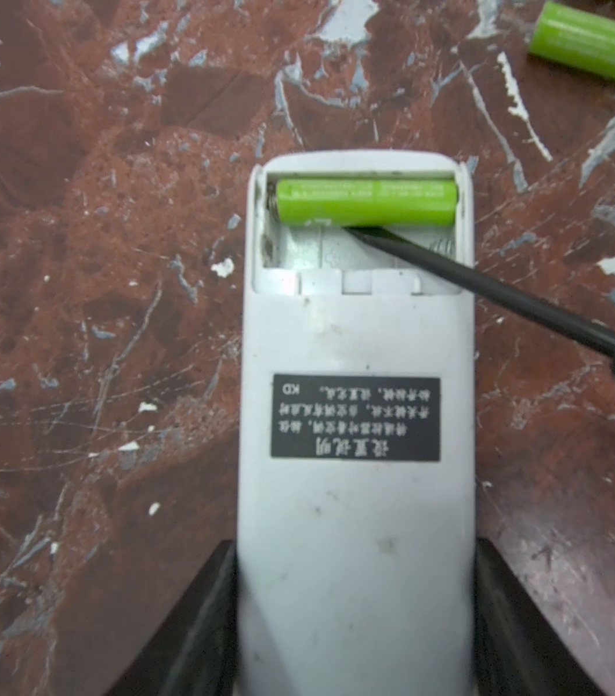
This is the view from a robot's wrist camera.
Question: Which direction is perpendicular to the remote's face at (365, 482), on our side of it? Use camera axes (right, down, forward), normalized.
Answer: x=-0.17, y=-0.07, z=-0.98

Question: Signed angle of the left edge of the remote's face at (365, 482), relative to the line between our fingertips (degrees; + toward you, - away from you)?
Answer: -3

